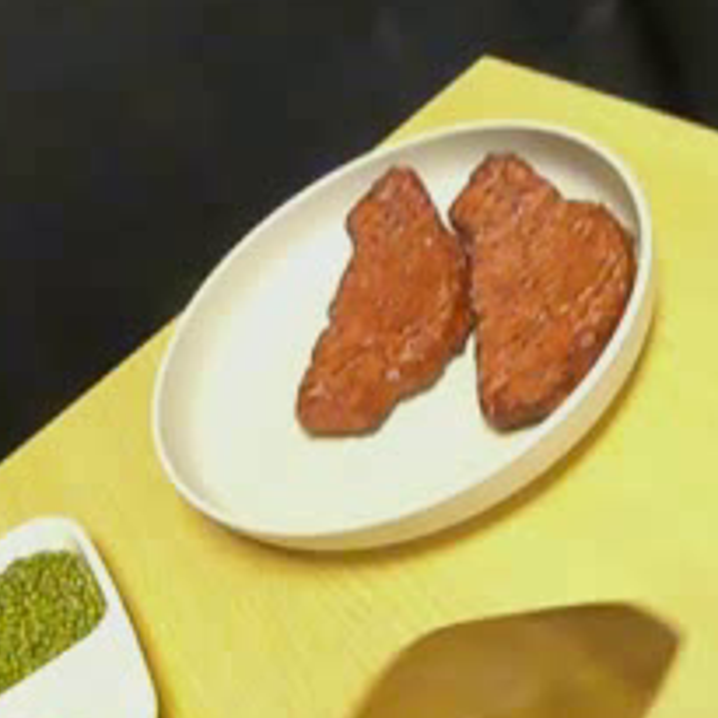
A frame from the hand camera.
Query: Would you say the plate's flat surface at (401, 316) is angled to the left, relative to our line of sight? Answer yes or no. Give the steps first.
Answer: Normal (right, down, forward): [-0.57, -0.55, -0.61]
Result: Yes.
